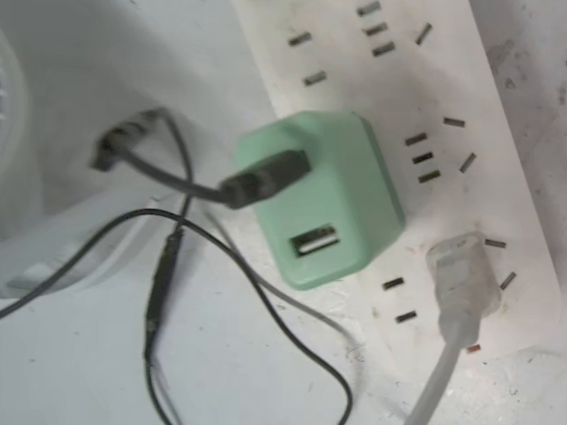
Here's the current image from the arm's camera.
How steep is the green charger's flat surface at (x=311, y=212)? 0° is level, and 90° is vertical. 3°
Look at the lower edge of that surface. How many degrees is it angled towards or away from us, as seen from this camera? 8° away
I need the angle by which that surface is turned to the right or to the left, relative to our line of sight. 19° left
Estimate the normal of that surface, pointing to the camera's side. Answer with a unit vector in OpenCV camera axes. x=-0.37, y=0.14, z=-0.92
